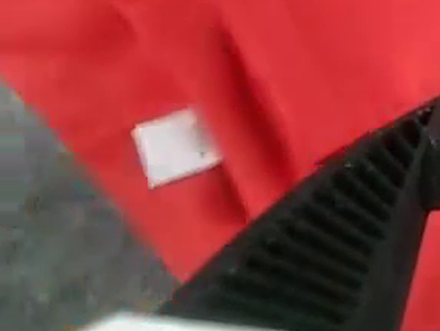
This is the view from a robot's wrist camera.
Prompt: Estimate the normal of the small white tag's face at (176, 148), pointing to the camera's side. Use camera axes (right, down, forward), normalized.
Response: [-0.10, 0.04, -0.99]

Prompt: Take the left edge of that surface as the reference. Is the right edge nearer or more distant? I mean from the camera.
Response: Nearer.

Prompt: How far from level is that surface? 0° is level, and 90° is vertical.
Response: 2 deg.

